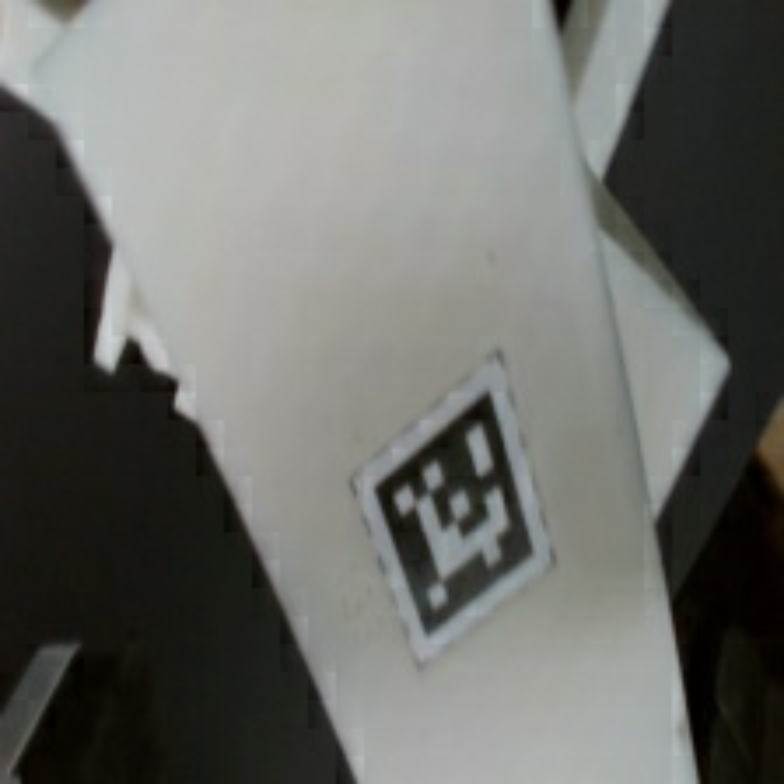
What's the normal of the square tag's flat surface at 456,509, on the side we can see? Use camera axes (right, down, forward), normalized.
x=0.10, y=0.42, z=-0.90
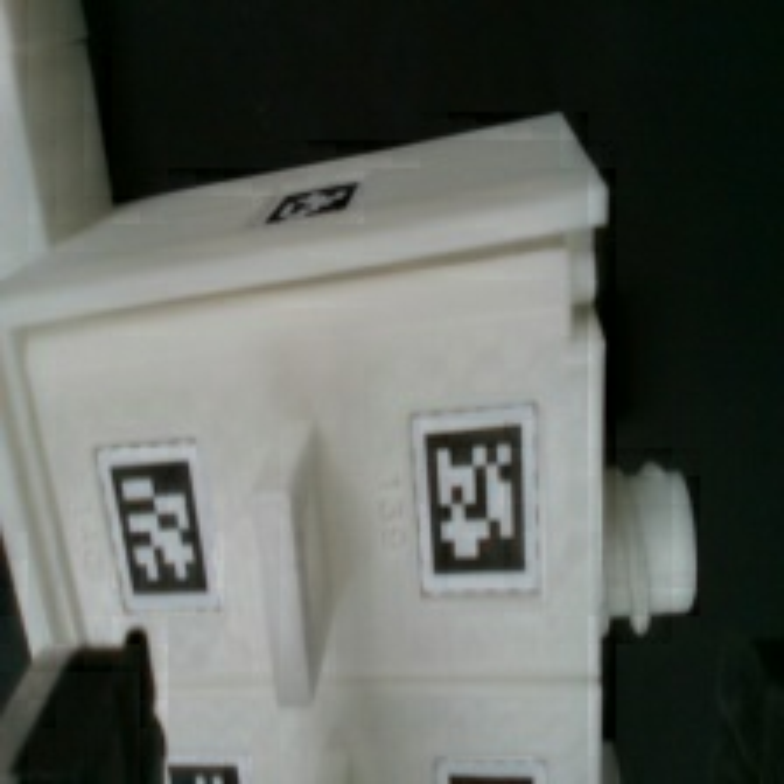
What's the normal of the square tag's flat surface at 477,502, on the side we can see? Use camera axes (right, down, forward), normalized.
x=-0.15, y=0.39, z=-0.91
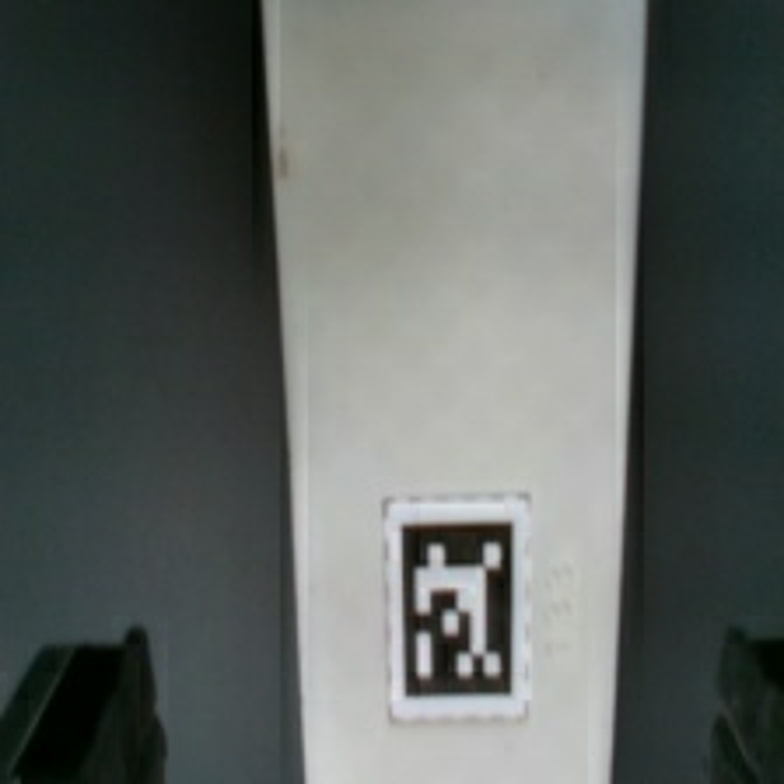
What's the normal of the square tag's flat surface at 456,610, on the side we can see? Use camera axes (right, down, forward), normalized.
x=-0.02, y=0.26, z=-0.97
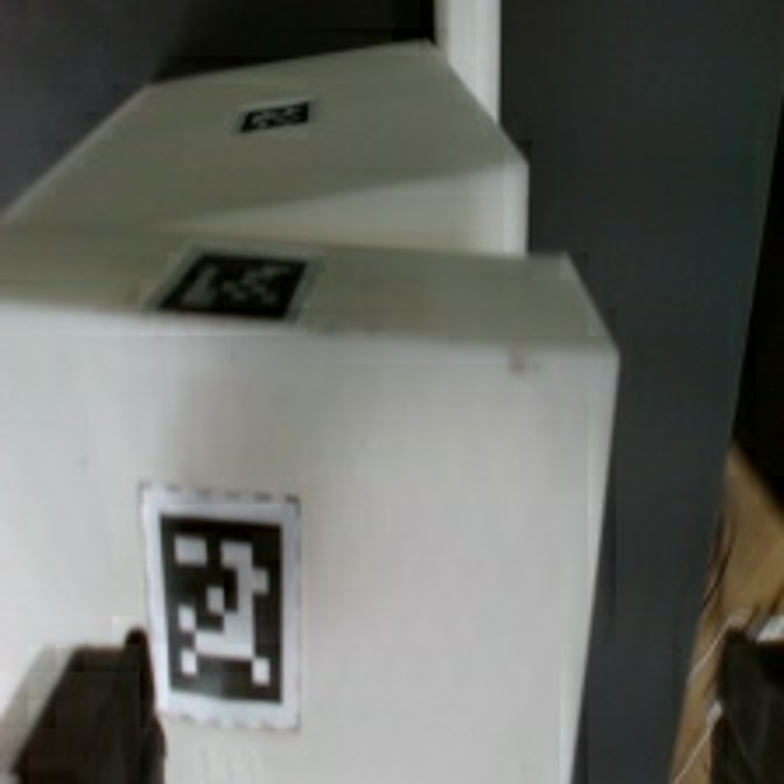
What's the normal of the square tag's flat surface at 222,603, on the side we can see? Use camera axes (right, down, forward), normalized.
x=-0.03, y=0.36, z=-0.93
